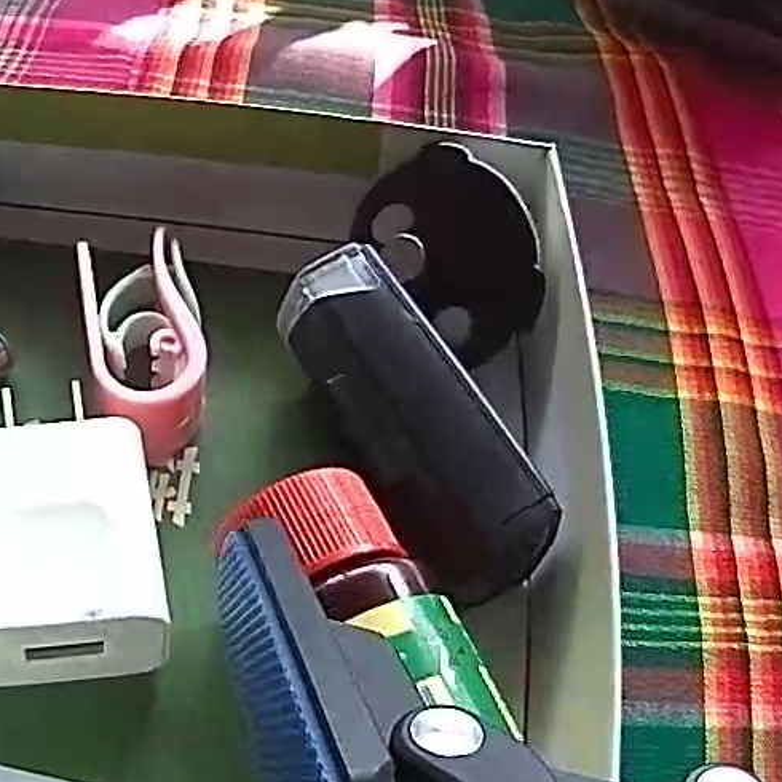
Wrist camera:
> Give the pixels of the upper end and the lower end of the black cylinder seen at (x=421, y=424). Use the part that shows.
(x=312, y=262) and (x=524, y=589)
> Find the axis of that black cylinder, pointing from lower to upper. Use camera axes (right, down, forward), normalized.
x=-0.50, y=-0.74, z=0.45
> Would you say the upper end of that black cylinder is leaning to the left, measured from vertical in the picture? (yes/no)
yes
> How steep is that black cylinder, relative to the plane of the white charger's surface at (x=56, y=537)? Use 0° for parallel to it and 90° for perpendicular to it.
3 degrees
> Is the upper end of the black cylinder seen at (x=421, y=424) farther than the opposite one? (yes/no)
yes
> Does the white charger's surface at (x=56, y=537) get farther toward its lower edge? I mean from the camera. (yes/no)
no
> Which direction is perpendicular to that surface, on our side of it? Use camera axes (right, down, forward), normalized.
x=0.20, y=-0.65, z=-0.73
